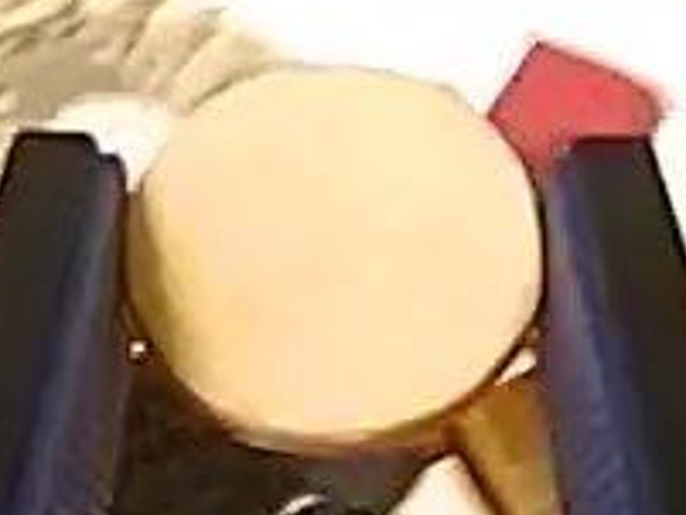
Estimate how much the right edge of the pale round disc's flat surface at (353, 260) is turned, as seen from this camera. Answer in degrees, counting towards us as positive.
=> -2
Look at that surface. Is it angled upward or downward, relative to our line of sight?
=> Upward.
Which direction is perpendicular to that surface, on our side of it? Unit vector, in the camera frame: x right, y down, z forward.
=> [0.02, -0.35, -0.94]
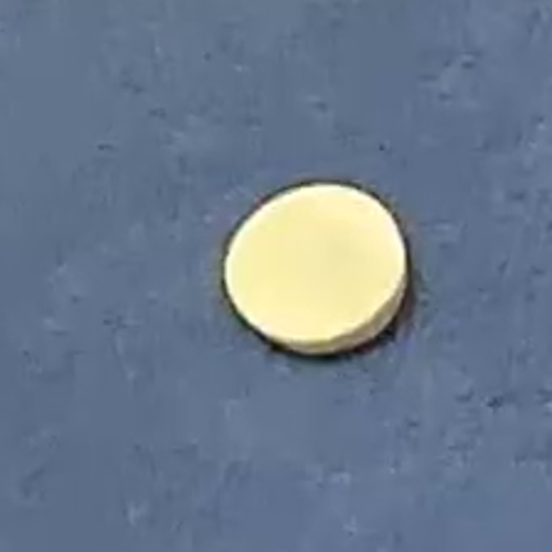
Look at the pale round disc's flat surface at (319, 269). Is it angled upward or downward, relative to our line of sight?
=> Upward.
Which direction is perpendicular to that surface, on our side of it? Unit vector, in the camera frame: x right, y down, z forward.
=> [-0.24, -0.45, -0.86]
